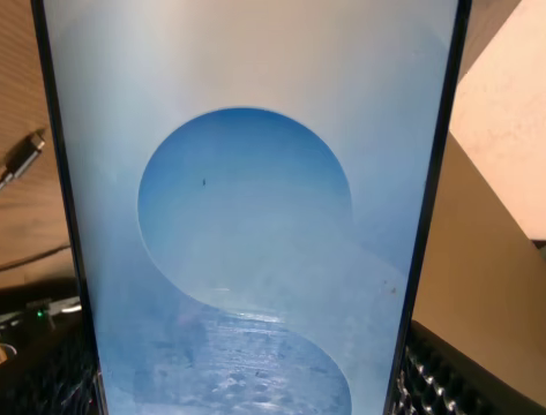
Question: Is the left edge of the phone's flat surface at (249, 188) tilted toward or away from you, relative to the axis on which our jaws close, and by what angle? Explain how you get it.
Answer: Normal (right, down, forward): x=0.04, y=0.31, z=-0.95
Line between the fingertips: x=1.00, y=0.01, z=0.07
Result: Away from me by 1 degree

